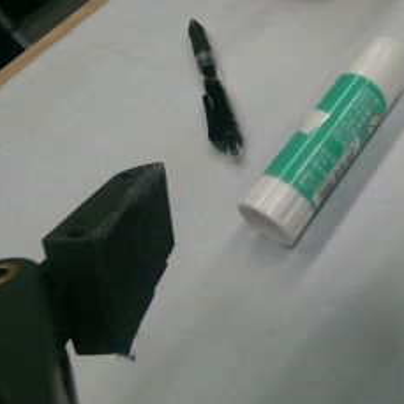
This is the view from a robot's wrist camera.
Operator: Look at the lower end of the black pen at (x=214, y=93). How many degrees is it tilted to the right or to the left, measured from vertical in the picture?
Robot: 14 deg right
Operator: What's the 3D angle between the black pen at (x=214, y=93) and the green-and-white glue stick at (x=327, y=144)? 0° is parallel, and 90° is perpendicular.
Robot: 53 deg
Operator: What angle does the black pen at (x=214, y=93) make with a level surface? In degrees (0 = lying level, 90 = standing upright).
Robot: 1 deg
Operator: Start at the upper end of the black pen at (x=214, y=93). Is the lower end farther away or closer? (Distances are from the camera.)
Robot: closer
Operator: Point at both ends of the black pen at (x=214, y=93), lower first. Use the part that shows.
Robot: (x=231, y=159) and (x=195, y=19)
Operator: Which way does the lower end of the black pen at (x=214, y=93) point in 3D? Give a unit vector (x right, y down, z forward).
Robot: [0.13, 0.75, -0.65]
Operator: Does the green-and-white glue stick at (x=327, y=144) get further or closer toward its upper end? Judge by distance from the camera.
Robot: further
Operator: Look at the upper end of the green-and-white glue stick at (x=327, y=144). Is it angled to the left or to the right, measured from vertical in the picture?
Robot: right
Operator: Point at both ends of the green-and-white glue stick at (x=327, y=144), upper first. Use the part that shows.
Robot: (x=402, y=46) and (x=260, y=232)
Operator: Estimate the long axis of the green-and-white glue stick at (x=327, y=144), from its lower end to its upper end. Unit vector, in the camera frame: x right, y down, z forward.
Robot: [0.63, -0.76, 0.18]
